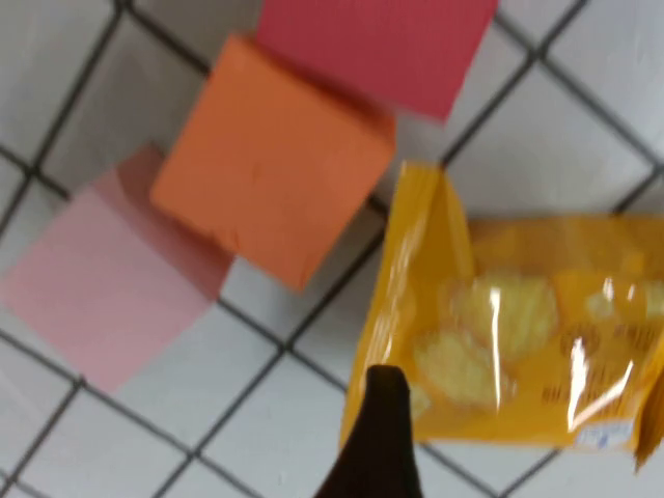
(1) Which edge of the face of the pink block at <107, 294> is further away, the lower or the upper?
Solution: lower
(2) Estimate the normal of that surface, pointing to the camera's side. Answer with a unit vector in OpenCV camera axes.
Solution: [-0.06, 0.34, -0.94]
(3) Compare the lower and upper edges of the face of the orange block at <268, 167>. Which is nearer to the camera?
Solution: upper
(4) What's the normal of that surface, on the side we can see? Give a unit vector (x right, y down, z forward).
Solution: [-0.01, 0.30, -0.95]
